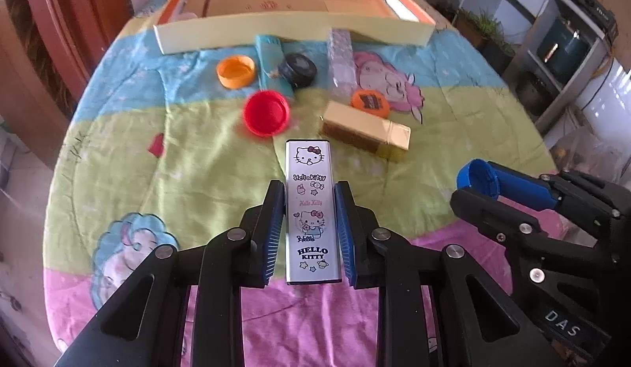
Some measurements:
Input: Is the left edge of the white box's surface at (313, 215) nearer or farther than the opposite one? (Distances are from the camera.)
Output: nearer
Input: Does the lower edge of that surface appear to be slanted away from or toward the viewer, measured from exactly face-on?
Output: toward
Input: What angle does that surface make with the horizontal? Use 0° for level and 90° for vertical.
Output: 6°
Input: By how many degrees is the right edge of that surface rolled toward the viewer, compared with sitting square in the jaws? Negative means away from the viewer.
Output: -7
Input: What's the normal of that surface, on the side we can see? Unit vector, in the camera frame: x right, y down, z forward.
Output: x=0.15, y=-0.31, z=-0.94
